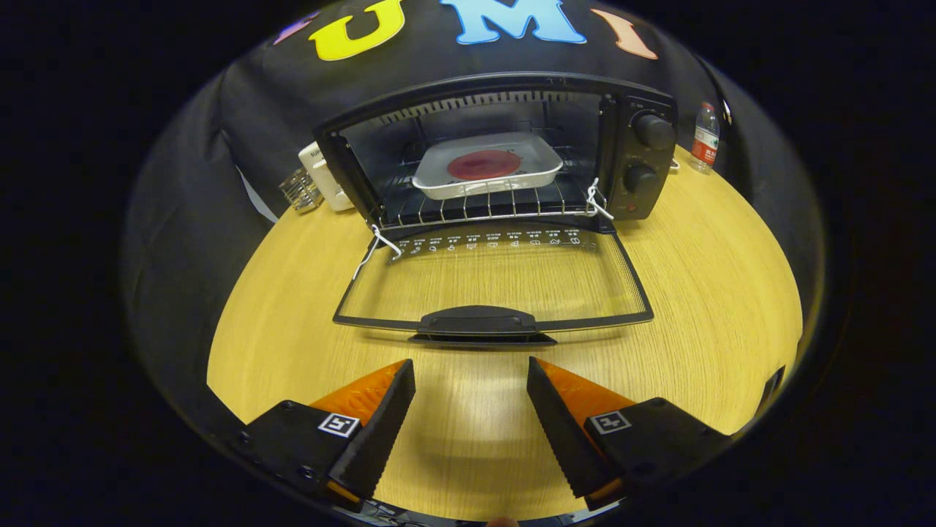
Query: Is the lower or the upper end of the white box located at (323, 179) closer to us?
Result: Upper
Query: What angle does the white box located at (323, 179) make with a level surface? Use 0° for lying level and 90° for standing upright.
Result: 86 deg
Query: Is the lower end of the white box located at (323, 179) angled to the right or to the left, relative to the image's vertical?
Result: Right
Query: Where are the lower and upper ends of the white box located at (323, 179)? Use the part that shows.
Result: (344, 212) and (305, 146)
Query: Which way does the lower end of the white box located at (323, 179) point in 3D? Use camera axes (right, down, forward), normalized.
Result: [0.19, 0.64, 0.74]
